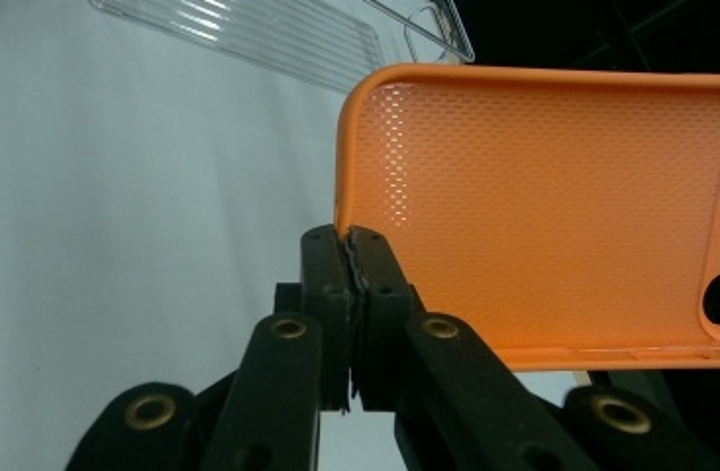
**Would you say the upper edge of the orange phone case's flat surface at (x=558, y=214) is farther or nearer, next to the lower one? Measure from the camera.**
Nearer.

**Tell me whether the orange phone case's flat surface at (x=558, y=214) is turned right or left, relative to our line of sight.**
Right.

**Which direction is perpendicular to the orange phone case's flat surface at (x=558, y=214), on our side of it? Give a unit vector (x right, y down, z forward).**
x=0.18, y=0.23, z=-0.96

